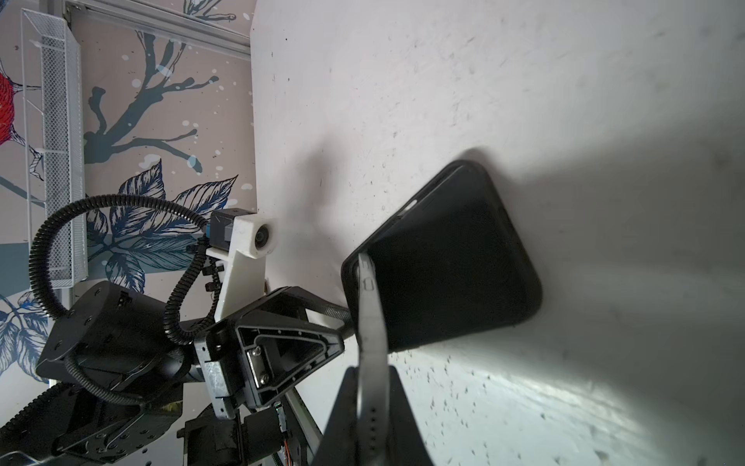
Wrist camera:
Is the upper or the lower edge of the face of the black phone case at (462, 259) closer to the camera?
upper
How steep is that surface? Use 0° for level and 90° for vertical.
4°
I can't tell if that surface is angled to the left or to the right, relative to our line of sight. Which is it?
left
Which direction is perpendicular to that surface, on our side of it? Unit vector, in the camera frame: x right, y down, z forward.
(-0.80, 0.07, -0.59)
